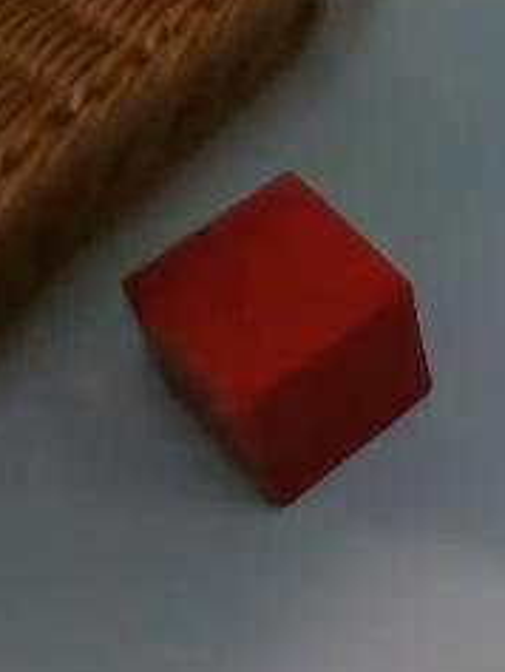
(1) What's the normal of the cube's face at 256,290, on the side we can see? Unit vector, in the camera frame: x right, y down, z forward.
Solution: (-0.22, -0.55, -0.80)
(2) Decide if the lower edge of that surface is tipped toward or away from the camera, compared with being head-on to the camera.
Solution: toward the camera
